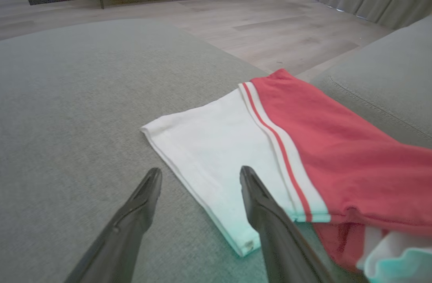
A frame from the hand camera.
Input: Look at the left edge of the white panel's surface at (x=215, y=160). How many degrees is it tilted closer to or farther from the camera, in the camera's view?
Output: closer to the camera by 7 degrees
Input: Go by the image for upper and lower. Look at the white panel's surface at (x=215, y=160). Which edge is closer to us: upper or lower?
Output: the lower edge
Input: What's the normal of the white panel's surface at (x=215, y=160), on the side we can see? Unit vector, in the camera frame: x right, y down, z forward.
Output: (0.09, -0.70, -0.71)
